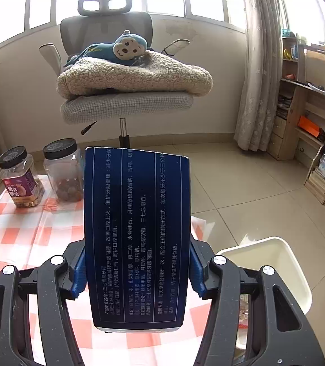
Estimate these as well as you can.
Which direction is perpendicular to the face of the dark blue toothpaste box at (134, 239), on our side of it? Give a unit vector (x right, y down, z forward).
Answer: [0.22, -0.14, -0.97]
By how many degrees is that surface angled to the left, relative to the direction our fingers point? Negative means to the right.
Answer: -6
